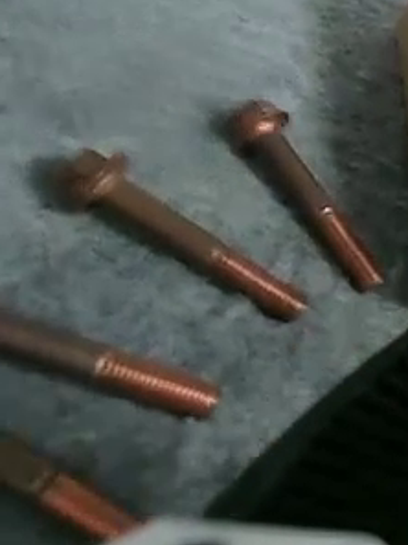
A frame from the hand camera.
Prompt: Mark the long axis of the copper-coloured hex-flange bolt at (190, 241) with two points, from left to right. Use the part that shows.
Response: (69, 163) and (301, 312)

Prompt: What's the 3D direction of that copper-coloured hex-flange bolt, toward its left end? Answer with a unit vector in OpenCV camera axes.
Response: (-0.80, -0.58, 0.16)

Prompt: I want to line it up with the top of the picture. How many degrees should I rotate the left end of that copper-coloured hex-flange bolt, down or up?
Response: turn it down by 33 degrees

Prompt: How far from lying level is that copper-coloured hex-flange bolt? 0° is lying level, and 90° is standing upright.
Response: 2 degrees

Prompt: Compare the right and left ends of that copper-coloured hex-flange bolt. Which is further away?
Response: left

